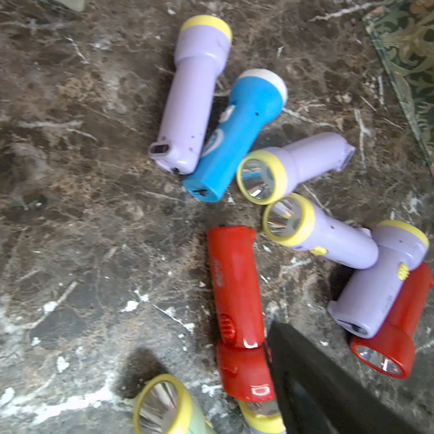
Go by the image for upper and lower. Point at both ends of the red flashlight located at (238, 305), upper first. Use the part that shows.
(230, 226) and (247, 402)
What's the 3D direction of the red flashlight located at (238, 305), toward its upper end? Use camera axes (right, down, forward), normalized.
[-0.08, -1.00, 0.02]
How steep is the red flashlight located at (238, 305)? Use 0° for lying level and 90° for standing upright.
3 degrees
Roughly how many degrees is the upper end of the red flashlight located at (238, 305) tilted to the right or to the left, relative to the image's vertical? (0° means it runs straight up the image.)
Left by 6 degrees
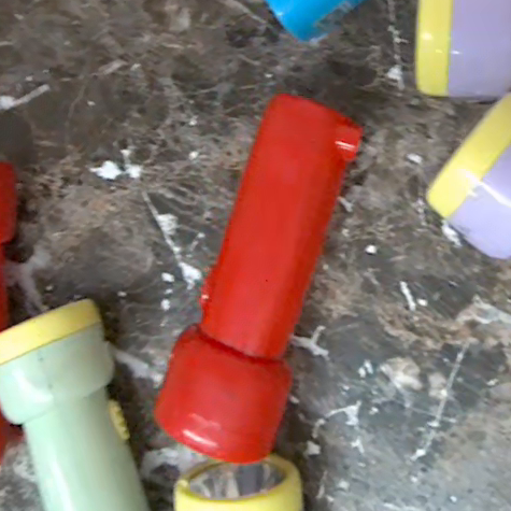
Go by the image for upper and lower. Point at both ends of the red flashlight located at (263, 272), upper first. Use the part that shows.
(315, 102) and (207, 455)
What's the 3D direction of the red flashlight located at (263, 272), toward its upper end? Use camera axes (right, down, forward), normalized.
[0.32, -0.95, -0.06]
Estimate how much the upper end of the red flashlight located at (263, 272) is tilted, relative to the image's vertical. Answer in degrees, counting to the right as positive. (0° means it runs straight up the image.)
17
